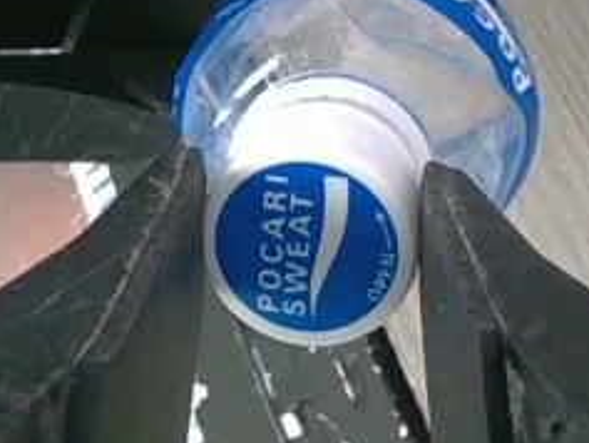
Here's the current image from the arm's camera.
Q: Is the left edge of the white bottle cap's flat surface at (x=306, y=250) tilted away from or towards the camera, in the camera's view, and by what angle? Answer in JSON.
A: {"direction": "away", "degrees": 7}
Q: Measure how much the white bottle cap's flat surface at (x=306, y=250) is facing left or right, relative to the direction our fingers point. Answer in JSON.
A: {"direction": "left", "degrees": 6}
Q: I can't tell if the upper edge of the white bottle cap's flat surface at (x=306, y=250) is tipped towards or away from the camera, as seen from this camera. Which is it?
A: Towards
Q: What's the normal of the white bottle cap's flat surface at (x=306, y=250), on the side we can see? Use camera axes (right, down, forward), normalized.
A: [-0.12, 0.40, -0.91]
